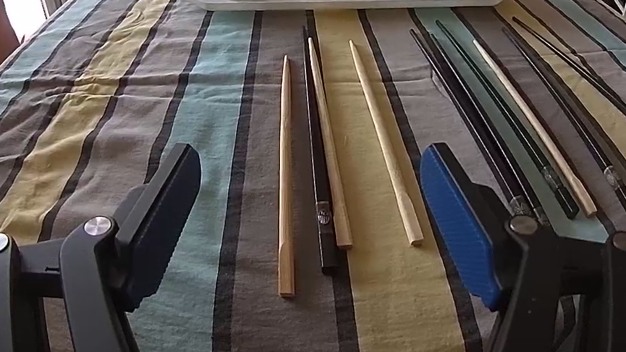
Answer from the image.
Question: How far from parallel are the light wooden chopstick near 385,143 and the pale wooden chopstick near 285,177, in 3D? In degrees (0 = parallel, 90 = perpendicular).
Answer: 2°

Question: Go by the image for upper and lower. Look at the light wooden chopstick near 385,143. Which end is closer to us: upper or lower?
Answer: the lower end

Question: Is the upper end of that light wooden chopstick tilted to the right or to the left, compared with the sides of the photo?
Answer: to the left

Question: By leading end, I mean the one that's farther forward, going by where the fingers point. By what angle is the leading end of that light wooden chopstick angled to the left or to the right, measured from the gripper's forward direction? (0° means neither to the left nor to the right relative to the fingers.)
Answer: to the left by 4°

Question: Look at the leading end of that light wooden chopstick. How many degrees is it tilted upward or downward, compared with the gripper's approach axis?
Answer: upward by 15°

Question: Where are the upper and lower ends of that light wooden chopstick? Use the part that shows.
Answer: 351,41 and 417,244

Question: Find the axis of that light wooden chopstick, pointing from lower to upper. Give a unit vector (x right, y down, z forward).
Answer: (-0.08, -0.76, 0.65)

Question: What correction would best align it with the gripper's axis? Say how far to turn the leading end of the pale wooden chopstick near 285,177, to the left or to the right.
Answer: turn it to the right by 2°

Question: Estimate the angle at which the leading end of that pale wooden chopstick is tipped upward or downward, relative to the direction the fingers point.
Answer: upward by 14°

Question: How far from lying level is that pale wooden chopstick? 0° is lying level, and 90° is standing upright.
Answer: 1°

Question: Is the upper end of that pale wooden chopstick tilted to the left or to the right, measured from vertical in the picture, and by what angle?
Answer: 0°

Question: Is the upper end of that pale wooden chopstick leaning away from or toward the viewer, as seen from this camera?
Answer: away from the viewer

